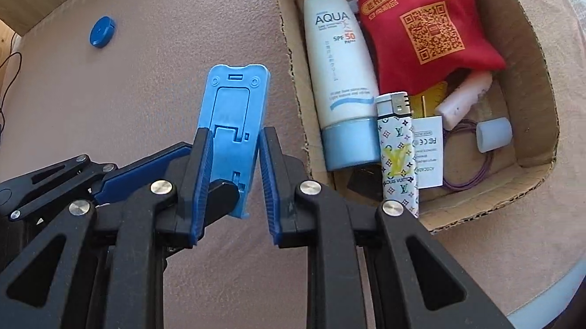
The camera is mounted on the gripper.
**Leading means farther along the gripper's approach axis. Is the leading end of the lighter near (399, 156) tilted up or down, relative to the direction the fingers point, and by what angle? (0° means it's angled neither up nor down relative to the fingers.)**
up by 52 deg

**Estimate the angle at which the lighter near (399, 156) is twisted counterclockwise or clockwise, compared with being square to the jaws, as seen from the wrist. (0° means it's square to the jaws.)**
counterclockwise by 4 deg

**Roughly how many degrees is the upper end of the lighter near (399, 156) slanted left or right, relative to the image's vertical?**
left by 7 deg

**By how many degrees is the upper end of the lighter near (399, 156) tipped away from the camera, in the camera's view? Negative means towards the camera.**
0

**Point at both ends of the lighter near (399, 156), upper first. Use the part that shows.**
(388, 93) and (404, 220)

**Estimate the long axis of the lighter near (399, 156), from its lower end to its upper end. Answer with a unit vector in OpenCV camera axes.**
(-0.09, -1.00, 0.03)

